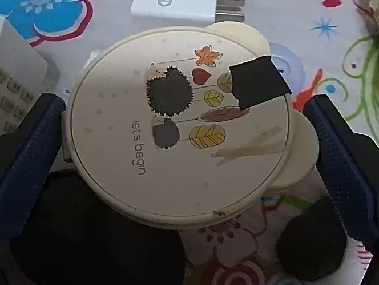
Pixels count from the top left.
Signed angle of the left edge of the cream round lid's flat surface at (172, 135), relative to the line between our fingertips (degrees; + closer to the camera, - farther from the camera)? -1
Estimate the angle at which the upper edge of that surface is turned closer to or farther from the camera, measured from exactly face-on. 27 deg farther
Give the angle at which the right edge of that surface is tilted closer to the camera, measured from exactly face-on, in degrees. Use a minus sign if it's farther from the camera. 3
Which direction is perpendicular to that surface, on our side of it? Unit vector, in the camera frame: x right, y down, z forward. [0.00, -0.43, -0.90]
